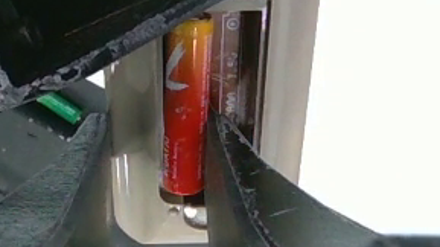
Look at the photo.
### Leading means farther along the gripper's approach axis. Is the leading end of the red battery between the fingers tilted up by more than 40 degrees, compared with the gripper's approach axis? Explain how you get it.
Ends: upper 188,16; lower 181,196
Axis, lower to upper (right, down, forward): (0.06, -0.88, -0.46)
Fingers: (-0.05, -0.84, 0.54)
Result: yes

